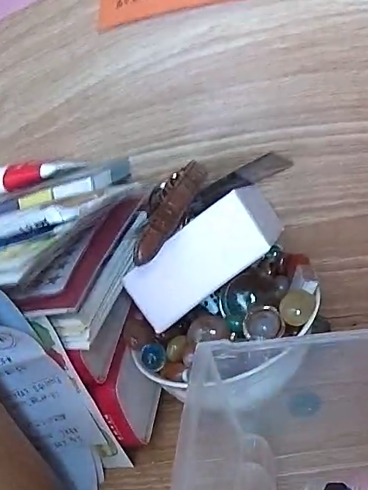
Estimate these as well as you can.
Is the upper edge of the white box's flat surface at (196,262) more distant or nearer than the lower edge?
Nearer
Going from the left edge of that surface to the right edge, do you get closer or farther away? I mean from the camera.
Closer
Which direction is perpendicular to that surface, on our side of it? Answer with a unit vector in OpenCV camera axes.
(-0.24, 0.21, -0.95)
